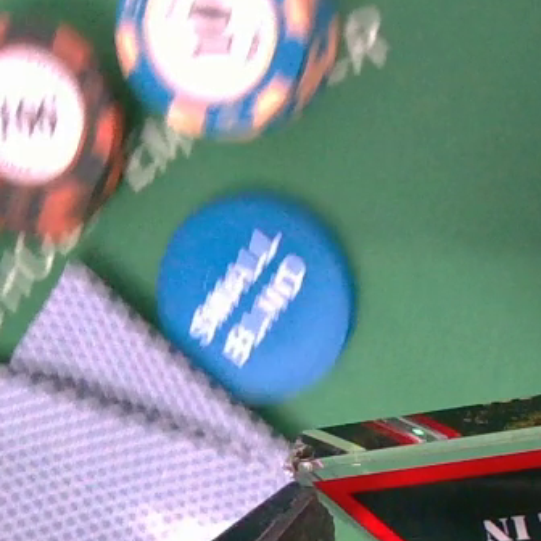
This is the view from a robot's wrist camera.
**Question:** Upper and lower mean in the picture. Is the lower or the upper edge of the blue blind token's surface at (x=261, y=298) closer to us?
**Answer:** the upper edge

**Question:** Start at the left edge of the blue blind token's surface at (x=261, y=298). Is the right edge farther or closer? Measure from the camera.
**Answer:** closer

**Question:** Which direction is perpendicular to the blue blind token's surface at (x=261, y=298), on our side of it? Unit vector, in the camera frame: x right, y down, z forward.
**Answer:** x=-0.43, y=0.14, z=-0.89

